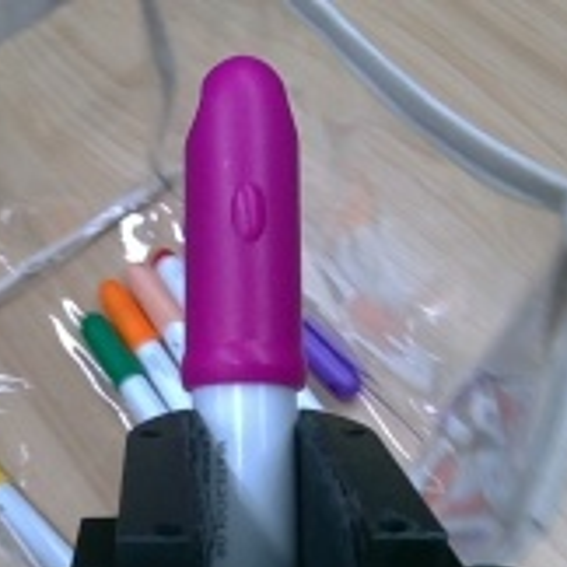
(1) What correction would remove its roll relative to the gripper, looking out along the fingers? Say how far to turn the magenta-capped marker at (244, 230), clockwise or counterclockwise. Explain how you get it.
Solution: Ends: upper (239, 57); lower (249, 388)
Axis, lower to upper (right, down, forward): x=-0.05, y=-0.95, z=0.30
Fingers: x=-0.13, y=-0.14, z=0.98
Result: turn it 1° CW
